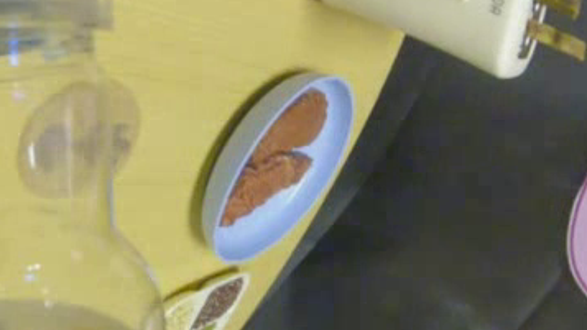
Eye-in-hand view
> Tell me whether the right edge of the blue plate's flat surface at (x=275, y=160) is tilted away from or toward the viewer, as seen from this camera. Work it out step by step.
Normal (right, down, forward): (0.80, 0.48, -0.36)
Result: away from the viewer
